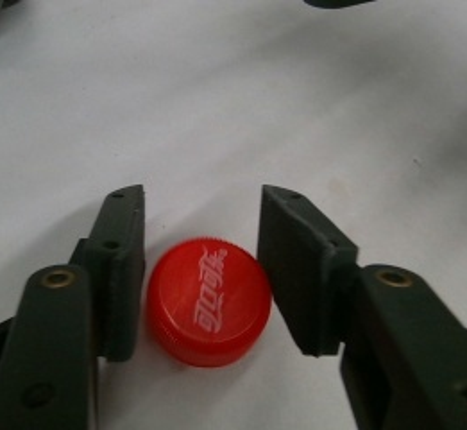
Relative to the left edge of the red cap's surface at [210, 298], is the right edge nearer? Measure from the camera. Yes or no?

no

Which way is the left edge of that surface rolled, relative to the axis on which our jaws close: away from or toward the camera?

toward the camera

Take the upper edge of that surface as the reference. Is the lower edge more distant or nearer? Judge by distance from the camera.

nearer

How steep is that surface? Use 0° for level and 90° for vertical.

8°

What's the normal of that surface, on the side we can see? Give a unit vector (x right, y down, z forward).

(0.32, -0.47, -0.82)

